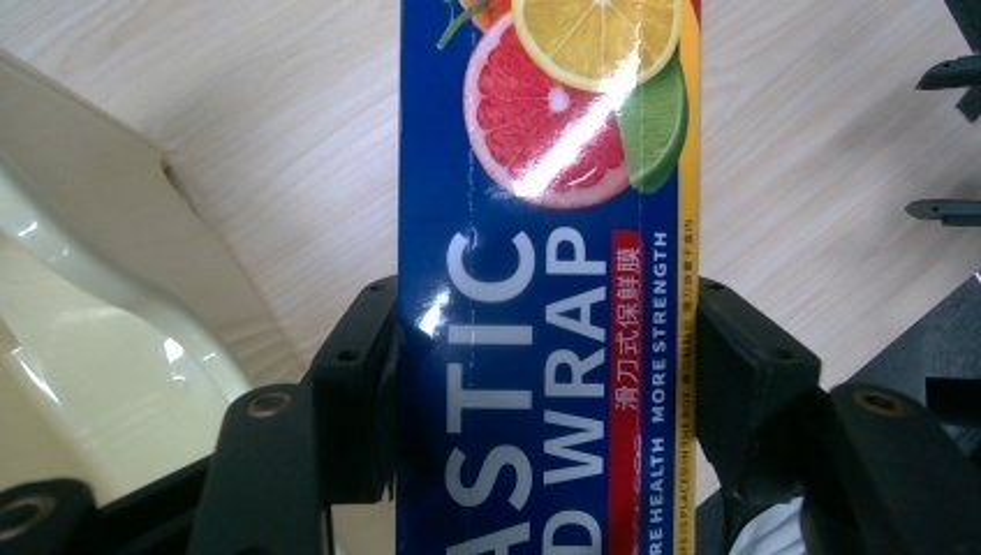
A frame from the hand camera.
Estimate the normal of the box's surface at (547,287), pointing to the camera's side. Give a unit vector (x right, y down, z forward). (0.00, 0.00, -1.00)
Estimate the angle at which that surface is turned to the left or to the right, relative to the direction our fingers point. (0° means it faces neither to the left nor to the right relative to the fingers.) 0°
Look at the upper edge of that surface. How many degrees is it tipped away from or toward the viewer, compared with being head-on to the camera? 1° toward
